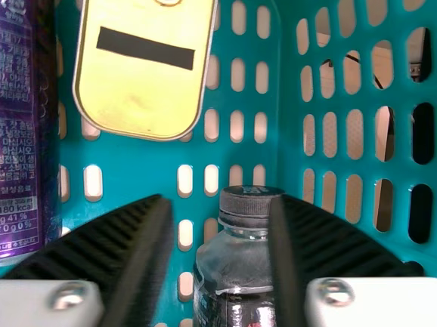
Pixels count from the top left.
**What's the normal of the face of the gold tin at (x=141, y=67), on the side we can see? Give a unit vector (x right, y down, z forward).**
[0.30, 0.10, -0.95]

